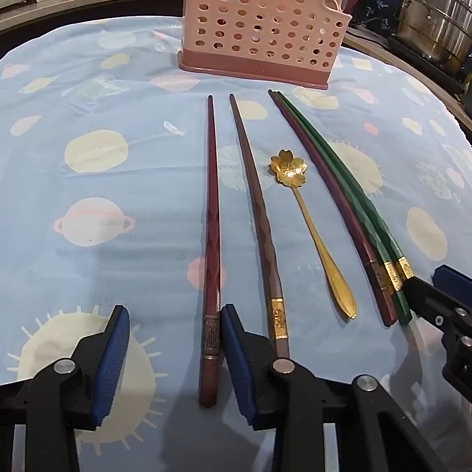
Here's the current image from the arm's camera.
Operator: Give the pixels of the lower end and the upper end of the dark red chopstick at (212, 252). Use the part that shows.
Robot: (207, 408) and (209, 95)
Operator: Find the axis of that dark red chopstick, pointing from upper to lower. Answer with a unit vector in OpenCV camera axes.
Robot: [0.05, 0.81, -0.58]
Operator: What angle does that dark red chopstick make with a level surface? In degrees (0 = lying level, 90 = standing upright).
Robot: 1°.
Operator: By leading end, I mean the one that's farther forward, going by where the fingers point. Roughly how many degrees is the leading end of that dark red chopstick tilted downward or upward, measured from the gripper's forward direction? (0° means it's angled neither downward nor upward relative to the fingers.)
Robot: 40° up.
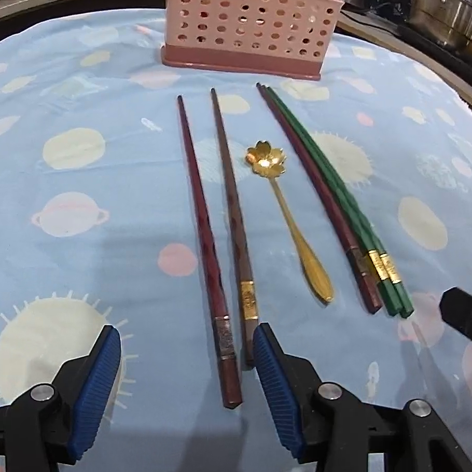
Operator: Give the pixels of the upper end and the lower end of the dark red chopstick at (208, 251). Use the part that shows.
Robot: (179, 95) and (234, 408)
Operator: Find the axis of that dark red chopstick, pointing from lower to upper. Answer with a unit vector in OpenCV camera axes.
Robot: [-0.20, -0.79, 0.58]
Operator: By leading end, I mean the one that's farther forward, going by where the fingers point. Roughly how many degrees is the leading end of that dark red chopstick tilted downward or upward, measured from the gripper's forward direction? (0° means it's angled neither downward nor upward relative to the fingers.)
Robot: 39° up.
